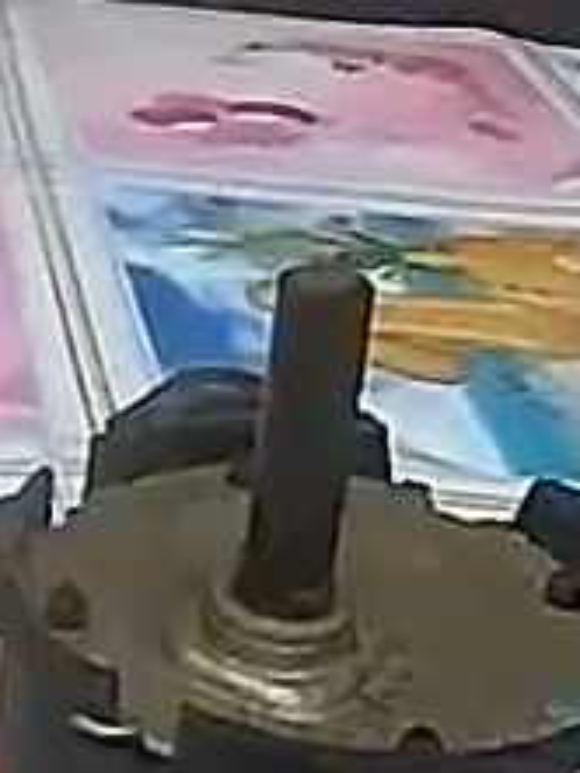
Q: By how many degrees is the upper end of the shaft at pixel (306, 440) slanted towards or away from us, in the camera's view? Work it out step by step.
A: Ends: upper (332, 262); lower (279, 618)
Axis, lower to upper (right, down, forward): [0.15, -0.97, -0.21]
Result: 13 degrees towards
